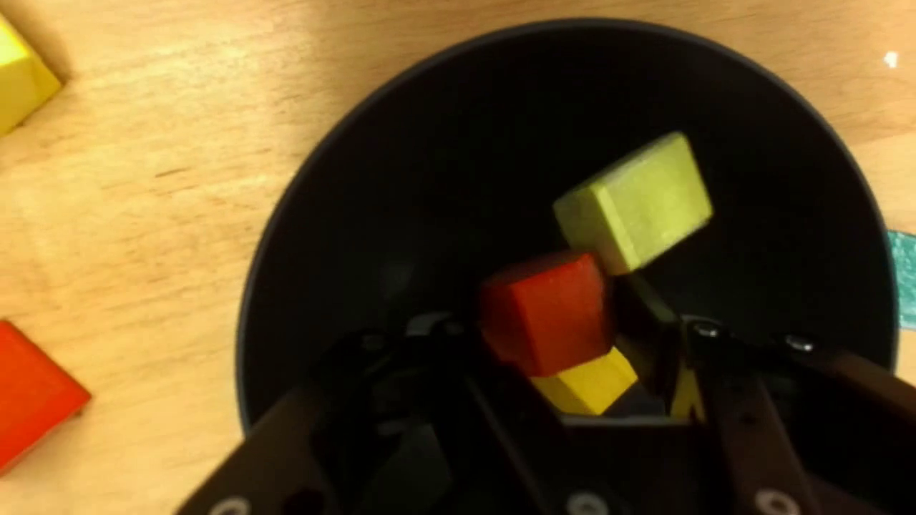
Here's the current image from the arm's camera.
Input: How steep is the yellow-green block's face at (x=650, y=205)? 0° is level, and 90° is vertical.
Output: 13 deg
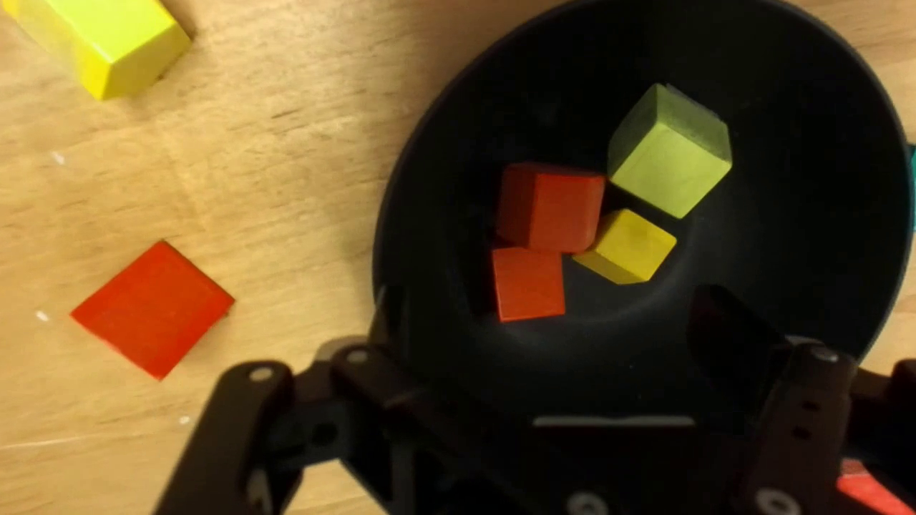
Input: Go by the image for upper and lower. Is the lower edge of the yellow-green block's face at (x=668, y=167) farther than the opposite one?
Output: yes
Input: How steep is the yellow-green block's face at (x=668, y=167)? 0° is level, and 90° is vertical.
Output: 20 deg
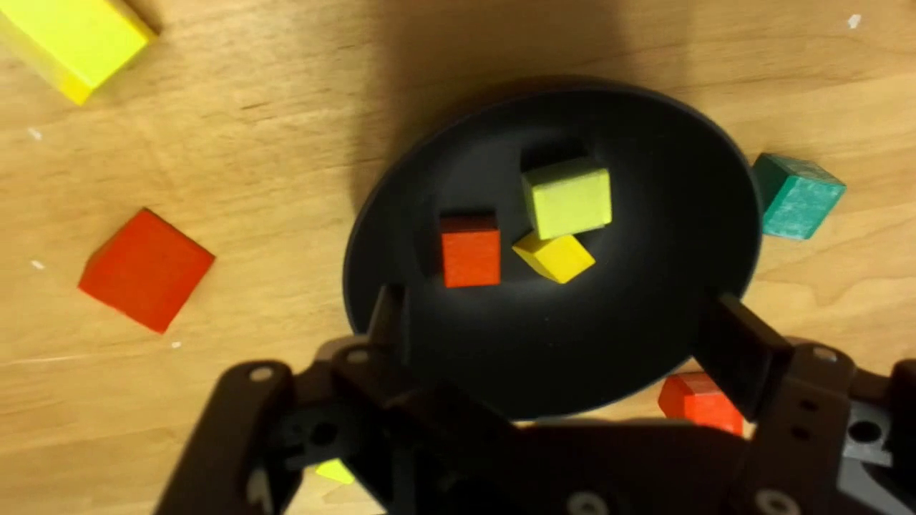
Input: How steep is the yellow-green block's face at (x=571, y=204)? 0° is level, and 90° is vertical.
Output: 3 deg
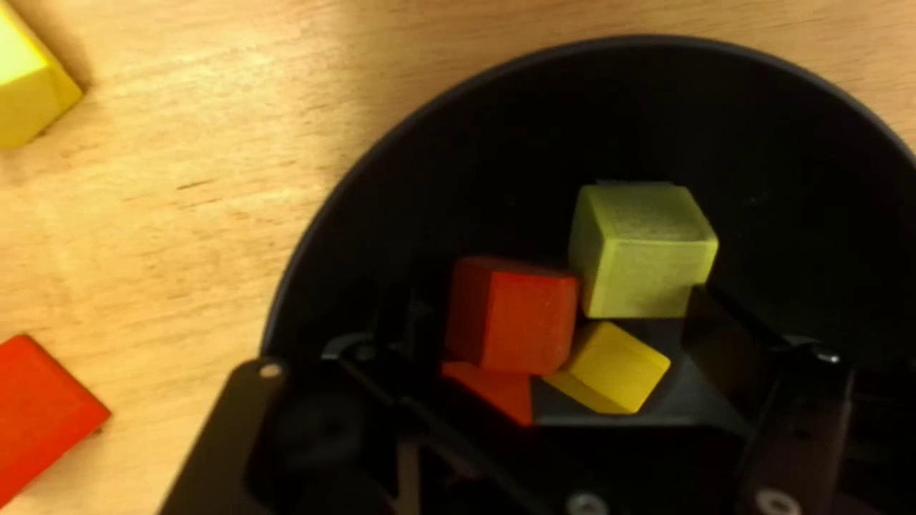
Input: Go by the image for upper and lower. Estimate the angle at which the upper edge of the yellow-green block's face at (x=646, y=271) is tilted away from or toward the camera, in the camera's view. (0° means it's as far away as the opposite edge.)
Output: toward the camera by 31 deg
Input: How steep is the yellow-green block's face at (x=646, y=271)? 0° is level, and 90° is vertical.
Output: 18 deg
